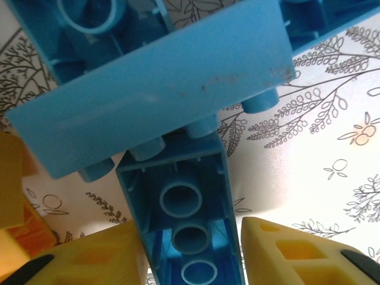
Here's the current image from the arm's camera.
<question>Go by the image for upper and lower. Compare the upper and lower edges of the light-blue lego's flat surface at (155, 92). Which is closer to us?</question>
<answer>the upper edge</answer>
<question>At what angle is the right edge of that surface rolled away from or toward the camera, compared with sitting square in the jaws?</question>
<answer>2 deg away from the camera</answer>
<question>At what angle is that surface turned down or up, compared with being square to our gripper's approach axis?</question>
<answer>5 deg up</answer>
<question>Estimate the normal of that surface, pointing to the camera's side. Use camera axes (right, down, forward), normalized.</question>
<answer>(0.03, 0.36, -0.93)</answer>
